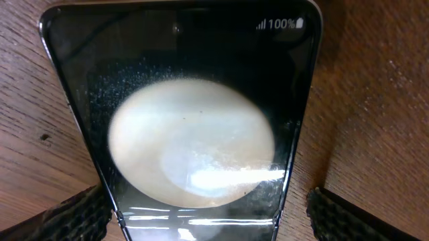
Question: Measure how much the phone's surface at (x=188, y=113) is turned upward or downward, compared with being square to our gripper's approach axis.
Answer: down by 2°

